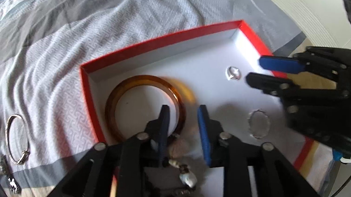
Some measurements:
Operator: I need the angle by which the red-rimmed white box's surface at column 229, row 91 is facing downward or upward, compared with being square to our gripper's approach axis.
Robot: 44° upward.
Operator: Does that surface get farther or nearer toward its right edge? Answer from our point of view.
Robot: Farther.
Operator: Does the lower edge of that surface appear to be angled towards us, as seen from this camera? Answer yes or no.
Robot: Yes.
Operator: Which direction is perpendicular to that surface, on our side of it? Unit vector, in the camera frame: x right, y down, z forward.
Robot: (0.17, -0.30, -0.94)
